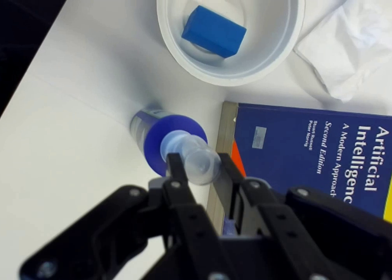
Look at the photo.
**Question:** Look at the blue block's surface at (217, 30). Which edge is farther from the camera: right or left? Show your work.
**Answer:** Normal (right, down, forward): x=0.20, y=0.27, z=-0.94
Result: right

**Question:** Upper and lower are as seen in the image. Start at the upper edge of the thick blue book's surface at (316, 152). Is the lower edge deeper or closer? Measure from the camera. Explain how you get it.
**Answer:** Normal (right, down, forward): x=0.27, y=0.17, z=-0.95
Result: deeper

